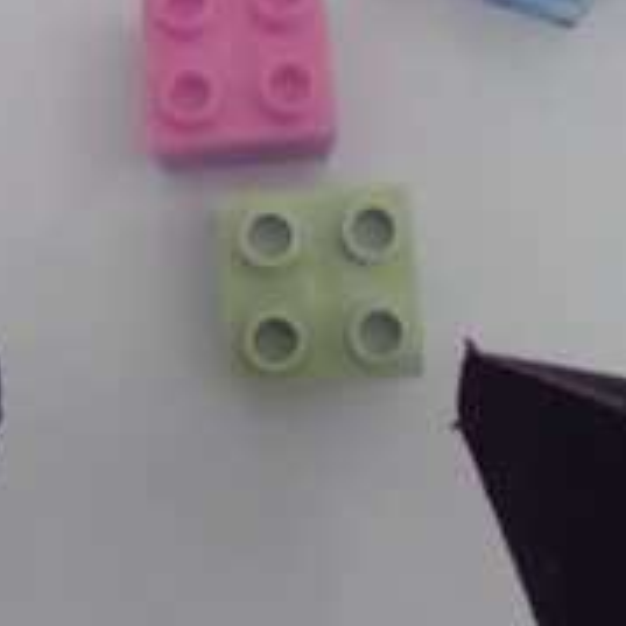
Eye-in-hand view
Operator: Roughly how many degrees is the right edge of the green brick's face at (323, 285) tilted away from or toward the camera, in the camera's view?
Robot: Away from the camera by 4 deg
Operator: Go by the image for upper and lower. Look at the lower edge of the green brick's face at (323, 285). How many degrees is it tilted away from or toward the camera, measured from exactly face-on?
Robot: Away from the camera by 1 deg
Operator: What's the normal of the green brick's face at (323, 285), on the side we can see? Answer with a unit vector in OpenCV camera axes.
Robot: (0.05, 0.05, -1.00)
